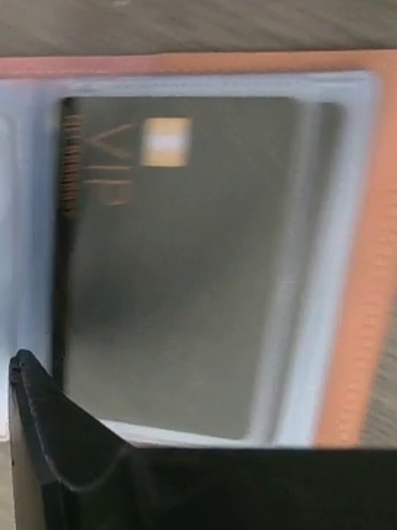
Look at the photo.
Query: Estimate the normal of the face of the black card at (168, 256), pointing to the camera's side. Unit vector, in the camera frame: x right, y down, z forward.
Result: (0.08, 0.25, -0.96)
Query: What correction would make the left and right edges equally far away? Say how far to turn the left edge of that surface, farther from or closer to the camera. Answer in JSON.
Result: {"turn": "farther", "degrees": 2}
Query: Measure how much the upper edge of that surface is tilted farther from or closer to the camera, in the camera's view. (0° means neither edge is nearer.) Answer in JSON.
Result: {"direction": "closer", "degrees": 14}
